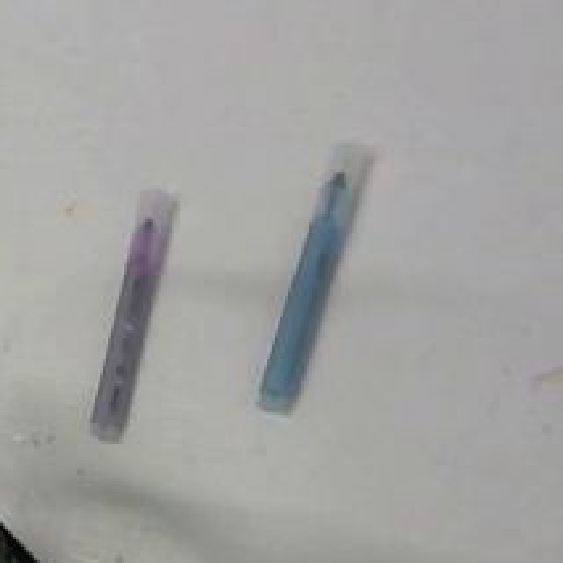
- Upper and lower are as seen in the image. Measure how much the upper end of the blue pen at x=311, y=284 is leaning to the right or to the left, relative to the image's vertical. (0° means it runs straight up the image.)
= 18 degrees to the right
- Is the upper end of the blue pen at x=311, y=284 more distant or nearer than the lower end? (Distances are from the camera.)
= more distant
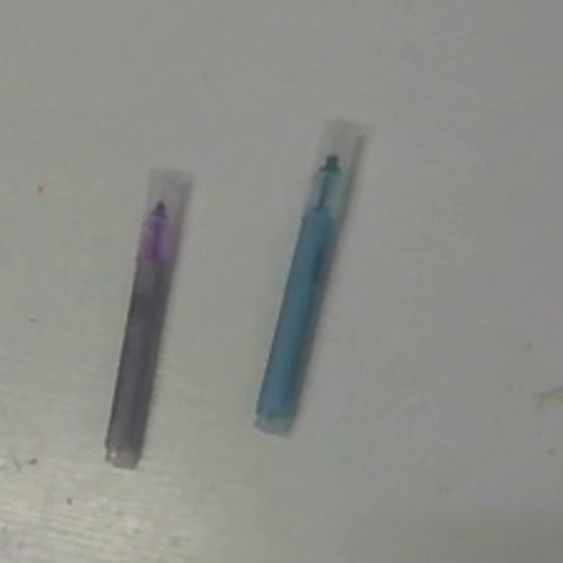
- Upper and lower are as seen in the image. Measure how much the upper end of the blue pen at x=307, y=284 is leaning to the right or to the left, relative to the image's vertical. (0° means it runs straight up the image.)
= 14 degrees to the right
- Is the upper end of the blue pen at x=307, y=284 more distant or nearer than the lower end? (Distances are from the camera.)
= more distant
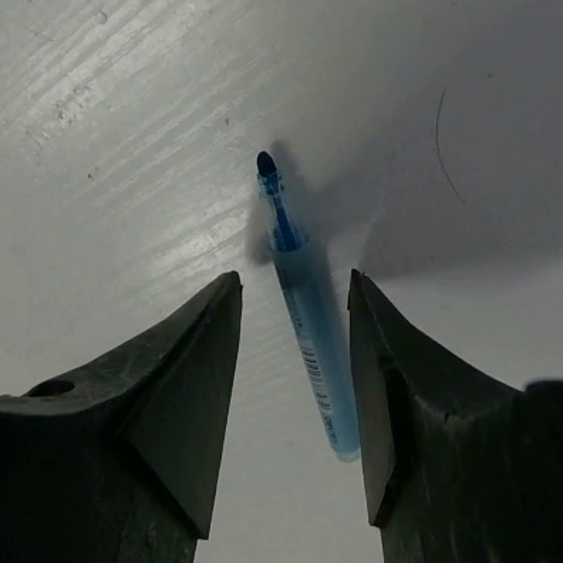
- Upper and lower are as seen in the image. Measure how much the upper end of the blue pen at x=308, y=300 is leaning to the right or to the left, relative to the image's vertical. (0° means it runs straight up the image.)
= 16 degrees to the left
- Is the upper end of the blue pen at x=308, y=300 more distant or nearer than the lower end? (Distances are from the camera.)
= nearer
